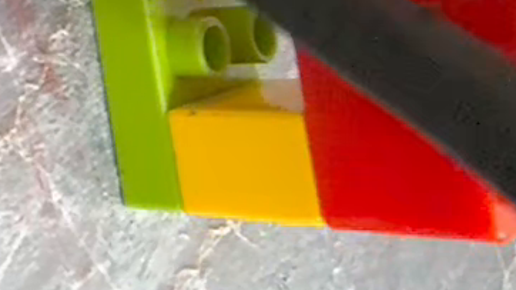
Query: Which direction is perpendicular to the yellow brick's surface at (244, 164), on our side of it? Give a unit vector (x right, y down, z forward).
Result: [-0.38, 0.34, -0.86]
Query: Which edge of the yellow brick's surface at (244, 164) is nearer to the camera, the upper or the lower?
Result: upper
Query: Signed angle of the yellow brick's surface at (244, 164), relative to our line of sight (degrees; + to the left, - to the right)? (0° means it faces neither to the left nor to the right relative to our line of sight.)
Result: 25
